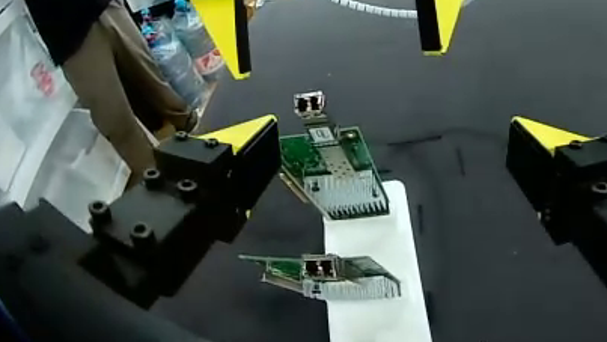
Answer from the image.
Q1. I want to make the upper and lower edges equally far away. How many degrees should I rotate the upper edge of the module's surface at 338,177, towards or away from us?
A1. turn it 61° away from us

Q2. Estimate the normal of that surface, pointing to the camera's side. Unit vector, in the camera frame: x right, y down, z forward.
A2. [-0.03, 0.87, -0.49]

